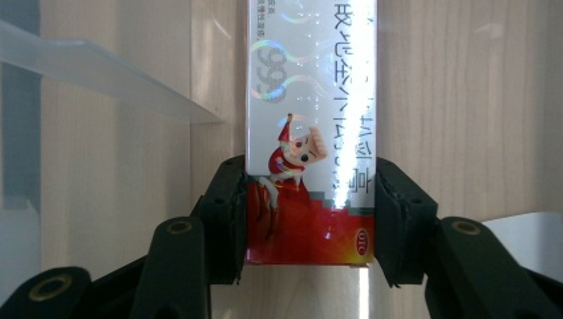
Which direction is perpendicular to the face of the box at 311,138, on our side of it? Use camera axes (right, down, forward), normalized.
(-0.04, 0.02, -1.00)
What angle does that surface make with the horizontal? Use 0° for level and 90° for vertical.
0°.
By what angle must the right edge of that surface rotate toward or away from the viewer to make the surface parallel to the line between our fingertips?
Turn it 3° away from the viewer.
